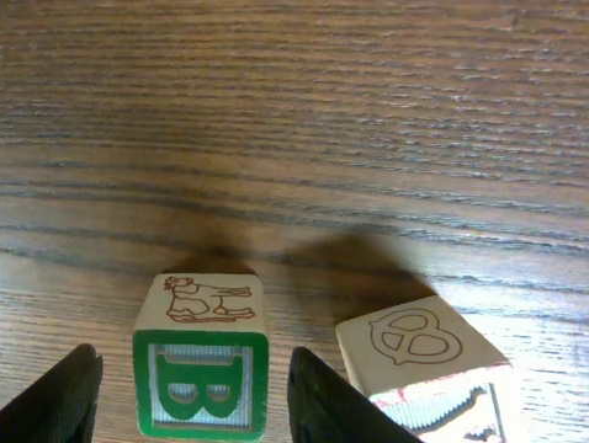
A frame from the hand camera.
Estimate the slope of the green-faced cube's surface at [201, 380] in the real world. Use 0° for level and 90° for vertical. 1°.
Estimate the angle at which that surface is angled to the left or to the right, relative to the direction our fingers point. 5° left.
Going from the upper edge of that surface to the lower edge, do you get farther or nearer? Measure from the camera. Farther.
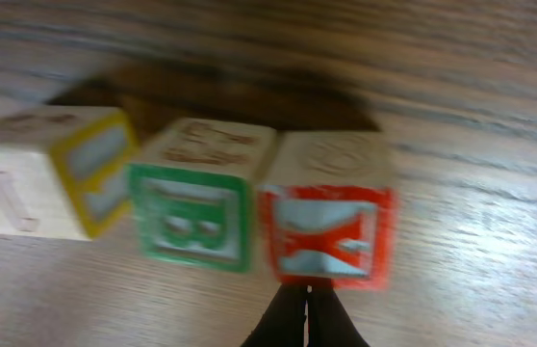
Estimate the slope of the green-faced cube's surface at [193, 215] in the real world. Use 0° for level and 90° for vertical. 6°.
